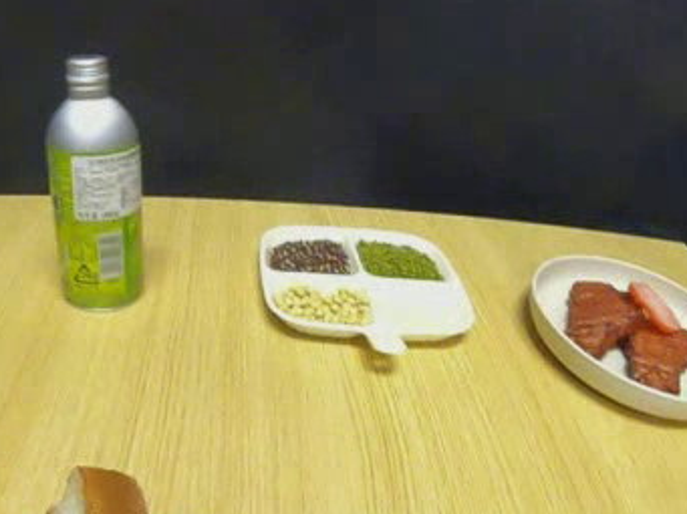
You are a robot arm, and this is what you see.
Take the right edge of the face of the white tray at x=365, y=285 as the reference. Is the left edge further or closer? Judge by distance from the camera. Closer.
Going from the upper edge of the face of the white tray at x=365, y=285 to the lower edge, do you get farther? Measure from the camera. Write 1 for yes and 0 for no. 0
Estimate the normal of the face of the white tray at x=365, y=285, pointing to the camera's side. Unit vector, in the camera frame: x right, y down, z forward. [0.11, -0.86, -0.50]
